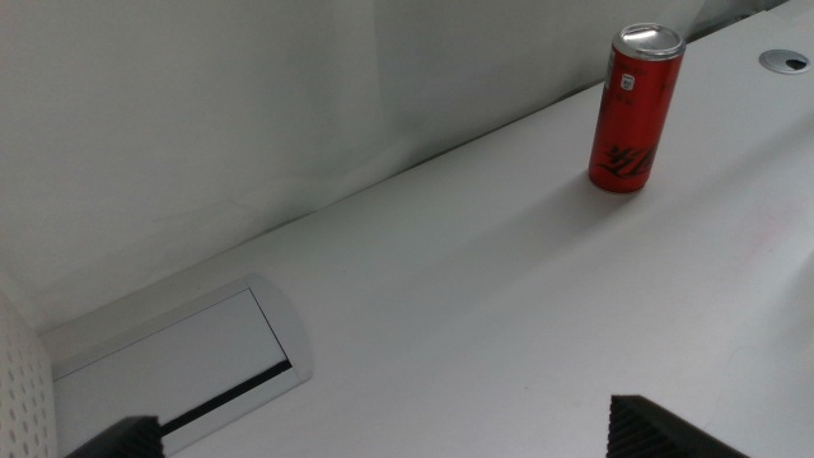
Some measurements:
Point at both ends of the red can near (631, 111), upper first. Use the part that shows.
(652, 24) and (612, 191)
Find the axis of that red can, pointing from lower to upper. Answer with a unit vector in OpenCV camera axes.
(-0.02, -0.79, -0.61)
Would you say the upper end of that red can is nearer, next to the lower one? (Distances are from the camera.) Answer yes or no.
Yes.
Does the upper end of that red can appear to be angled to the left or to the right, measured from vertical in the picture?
Right.
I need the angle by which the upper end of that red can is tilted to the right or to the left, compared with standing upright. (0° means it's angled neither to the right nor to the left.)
Right by 2°.
